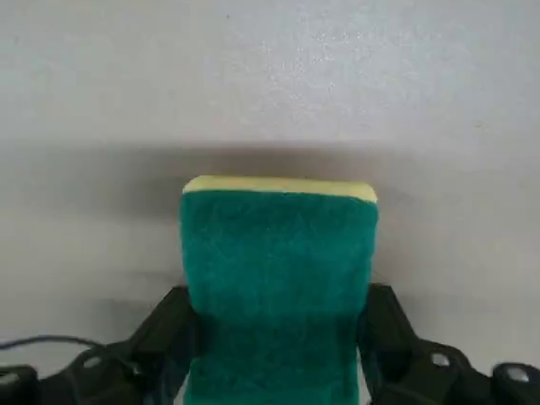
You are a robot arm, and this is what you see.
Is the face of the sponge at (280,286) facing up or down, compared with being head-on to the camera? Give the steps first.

Normal (right, down, forward): (-0.06, 0.24, -0.97)
Result: Down.

